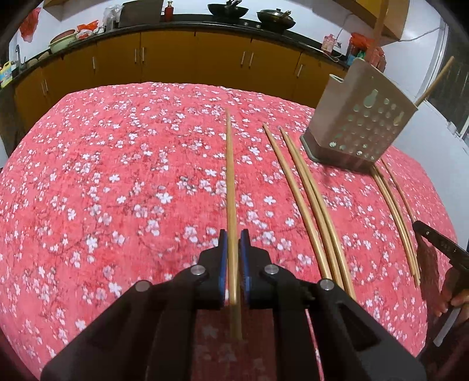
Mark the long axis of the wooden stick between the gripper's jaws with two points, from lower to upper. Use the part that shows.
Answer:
(237,339) and (228,109)
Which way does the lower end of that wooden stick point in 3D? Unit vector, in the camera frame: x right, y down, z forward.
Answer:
(0.04, 0.75, -0.66)
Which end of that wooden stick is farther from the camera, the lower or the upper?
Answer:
The upper end
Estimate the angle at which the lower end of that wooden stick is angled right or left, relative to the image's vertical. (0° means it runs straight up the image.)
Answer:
2 deg right
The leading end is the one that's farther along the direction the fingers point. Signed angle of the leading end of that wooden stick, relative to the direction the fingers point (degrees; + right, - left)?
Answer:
-2
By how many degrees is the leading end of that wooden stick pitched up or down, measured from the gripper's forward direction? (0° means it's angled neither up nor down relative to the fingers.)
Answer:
33 deg up
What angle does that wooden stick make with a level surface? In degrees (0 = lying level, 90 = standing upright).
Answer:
4 deg
